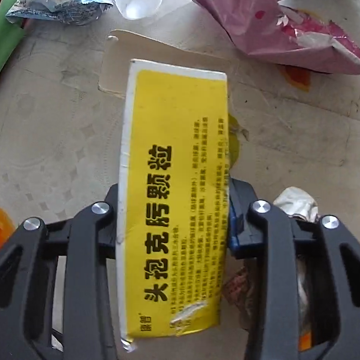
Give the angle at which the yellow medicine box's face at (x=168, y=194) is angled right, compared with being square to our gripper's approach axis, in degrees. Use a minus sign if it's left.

16

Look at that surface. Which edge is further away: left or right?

the right edge

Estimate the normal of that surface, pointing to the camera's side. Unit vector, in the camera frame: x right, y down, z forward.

[0.25, 0.06, -0.97]

